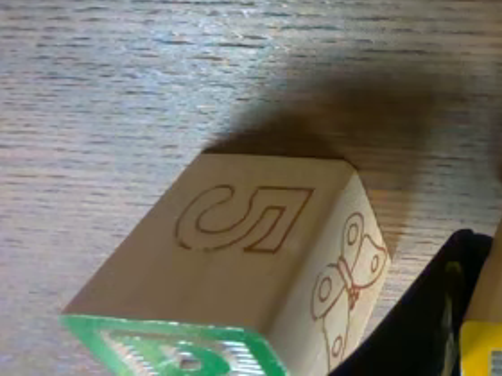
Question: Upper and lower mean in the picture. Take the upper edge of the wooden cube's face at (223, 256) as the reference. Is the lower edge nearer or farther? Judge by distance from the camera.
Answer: nearer

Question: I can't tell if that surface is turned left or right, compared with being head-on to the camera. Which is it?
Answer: left

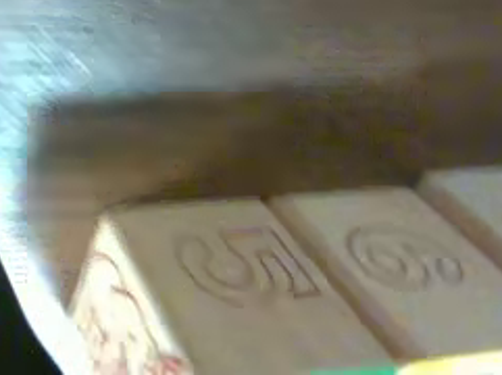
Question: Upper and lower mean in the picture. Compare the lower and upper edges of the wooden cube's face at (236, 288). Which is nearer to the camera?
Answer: lower

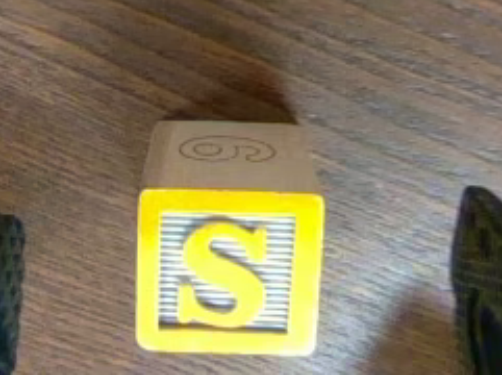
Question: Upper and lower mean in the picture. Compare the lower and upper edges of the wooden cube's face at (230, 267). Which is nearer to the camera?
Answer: upper

